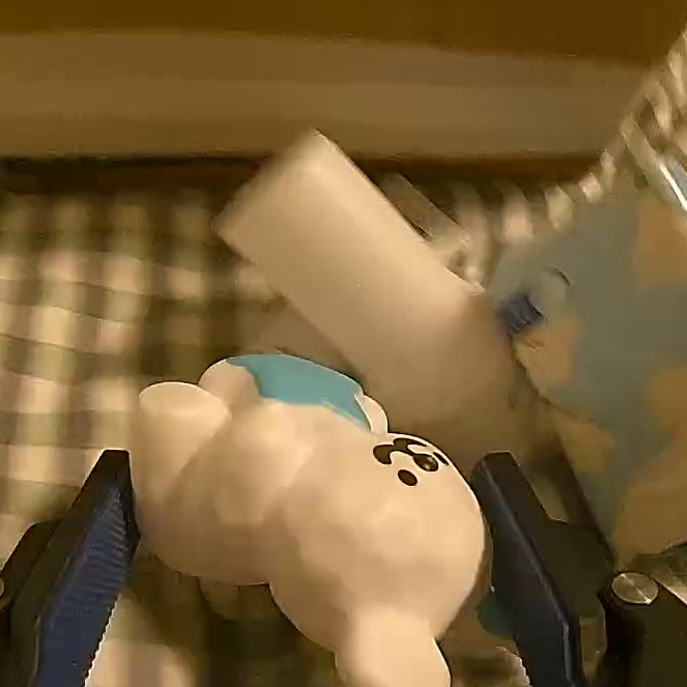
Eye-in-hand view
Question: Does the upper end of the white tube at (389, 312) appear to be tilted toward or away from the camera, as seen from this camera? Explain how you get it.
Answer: Ends: upper (261, 171); lower (514, 455)
Axis, lower to upper (right, down, forward): [-0.66, -0.71, -0.23]
Result: toward the camera

